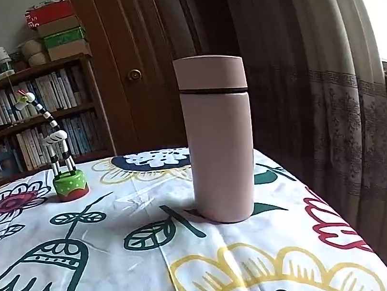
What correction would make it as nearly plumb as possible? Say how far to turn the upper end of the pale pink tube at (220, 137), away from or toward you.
Turn it 1 deg away from me.
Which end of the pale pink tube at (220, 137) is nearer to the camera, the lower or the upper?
Upper.
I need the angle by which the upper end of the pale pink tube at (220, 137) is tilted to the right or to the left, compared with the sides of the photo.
7 deg left.
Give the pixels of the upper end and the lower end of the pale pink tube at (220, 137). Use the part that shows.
(205, 55) and (226, 222)
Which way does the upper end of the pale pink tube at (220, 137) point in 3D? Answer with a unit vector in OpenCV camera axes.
x=-0.10, y=-0.96, z=-0.26
